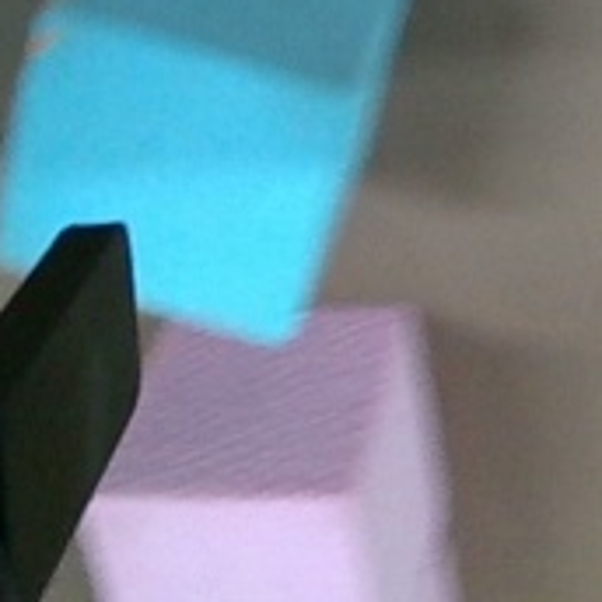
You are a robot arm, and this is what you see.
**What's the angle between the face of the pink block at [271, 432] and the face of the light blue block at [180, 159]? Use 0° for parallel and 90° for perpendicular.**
85 degrees

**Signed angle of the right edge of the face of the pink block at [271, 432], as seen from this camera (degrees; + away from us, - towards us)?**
-8

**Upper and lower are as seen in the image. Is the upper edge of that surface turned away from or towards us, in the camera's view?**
away

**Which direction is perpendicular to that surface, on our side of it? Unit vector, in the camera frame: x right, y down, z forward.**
[-0.08, -0.81, -0.58]

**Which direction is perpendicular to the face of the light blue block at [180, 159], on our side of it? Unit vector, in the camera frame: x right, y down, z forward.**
[-0.20, 0.51, -0.84]

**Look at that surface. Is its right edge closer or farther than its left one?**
closer

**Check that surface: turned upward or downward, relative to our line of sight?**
down

